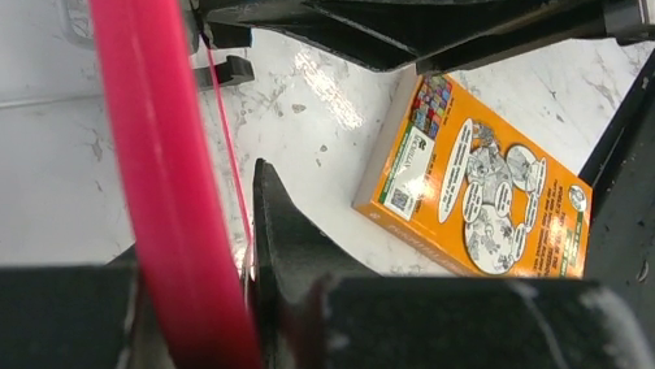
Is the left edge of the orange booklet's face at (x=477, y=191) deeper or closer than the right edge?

closer

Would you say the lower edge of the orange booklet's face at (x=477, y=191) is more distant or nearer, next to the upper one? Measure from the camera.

nearer

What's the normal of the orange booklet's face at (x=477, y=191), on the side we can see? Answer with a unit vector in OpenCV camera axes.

x=0.52, y=-0.16, z=-0.84

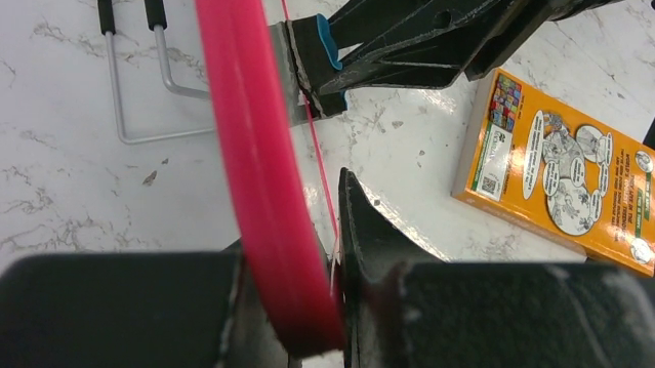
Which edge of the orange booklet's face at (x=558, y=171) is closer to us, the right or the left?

left

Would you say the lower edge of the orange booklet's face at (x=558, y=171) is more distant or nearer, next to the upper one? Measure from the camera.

nearer

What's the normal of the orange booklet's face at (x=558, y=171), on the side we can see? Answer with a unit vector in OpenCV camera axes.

x=0.24, y=-0.18, z=-0.95

